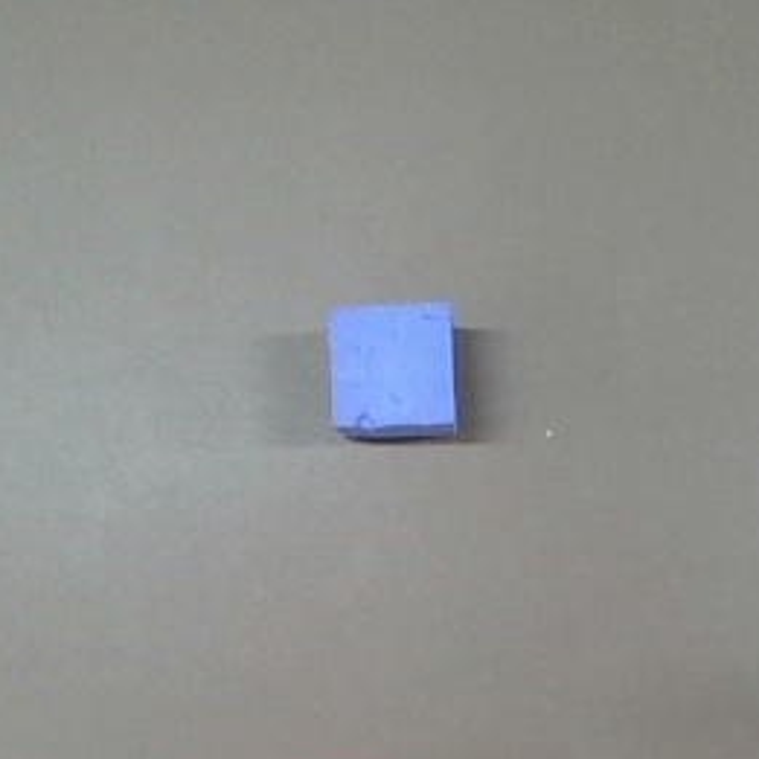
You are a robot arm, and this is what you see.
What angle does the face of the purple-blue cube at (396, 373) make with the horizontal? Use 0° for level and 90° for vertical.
1 deg
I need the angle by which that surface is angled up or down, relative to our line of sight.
Up by 8 deg
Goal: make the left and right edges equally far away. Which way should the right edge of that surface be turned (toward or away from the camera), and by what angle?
Turn it away from the camera by 3 deg
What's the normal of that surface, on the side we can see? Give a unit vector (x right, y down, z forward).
x=-0.07, y=-0.14, z=-0.99
